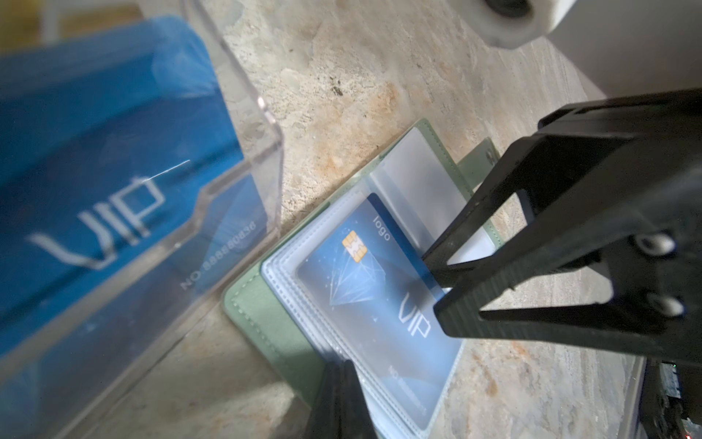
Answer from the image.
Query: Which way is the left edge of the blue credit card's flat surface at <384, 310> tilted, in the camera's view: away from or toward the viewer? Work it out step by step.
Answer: Normal (right, down, forward): [0.53, -0.25, -0.81]
Result: Toward the viewer
